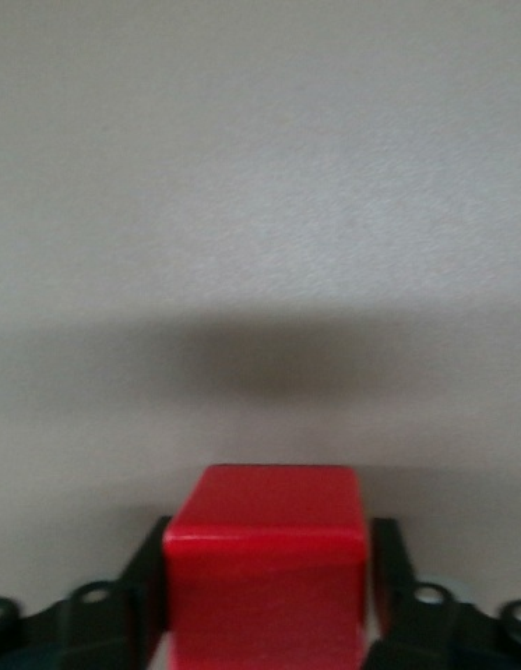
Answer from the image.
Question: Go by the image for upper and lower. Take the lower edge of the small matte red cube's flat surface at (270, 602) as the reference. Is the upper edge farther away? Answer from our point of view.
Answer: Nope

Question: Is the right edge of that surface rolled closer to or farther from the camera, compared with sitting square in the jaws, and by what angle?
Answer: Farther by 2°

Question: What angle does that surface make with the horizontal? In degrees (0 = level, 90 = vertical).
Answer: 3°

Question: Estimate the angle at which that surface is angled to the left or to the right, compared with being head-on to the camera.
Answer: Left by 3°

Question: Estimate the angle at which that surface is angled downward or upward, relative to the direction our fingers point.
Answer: Down by 2°

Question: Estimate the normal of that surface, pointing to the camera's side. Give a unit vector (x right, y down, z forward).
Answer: [-0.07, 0.12, -0.99]

